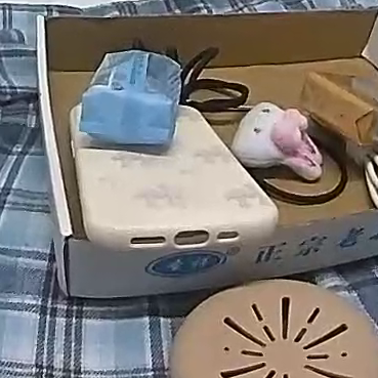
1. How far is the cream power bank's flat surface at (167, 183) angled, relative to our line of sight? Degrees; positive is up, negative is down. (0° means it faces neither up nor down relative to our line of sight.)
66
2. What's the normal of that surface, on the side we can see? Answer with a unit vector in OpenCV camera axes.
(0.07, -0.91, -0.42)
